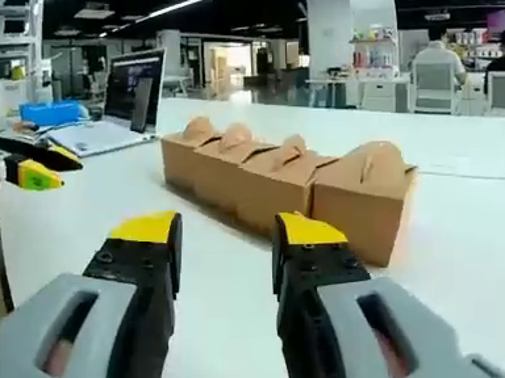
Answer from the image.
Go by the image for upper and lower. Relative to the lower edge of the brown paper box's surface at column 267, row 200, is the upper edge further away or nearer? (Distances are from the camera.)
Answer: nearer
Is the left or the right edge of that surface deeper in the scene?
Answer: left
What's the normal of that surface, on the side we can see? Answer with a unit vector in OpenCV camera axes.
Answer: (-0.66, 0.35, -0.67)
